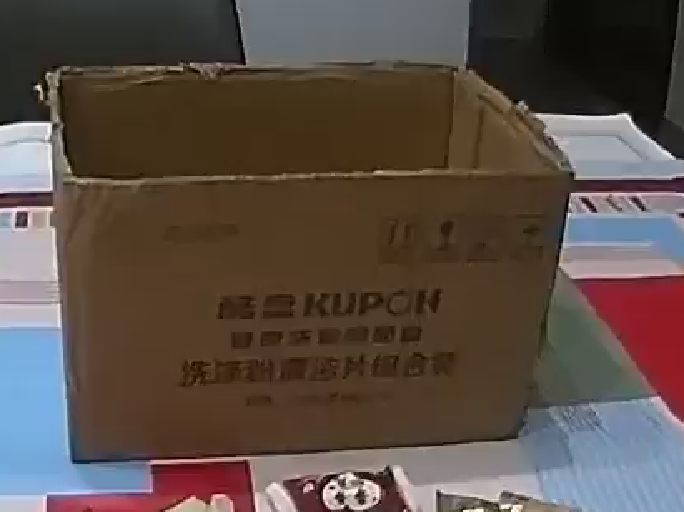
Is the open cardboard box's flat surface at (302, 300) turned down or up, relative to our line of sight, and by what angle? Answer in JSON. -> {"direction": "down", "degrees": 33}
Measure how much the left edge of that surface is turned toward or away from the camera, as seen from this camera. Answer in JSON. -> {"direction": "toward", "degrees": 14}
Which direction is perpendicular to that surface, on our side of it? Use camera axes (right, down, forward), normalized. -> [0.24, 0.49, -0.84]
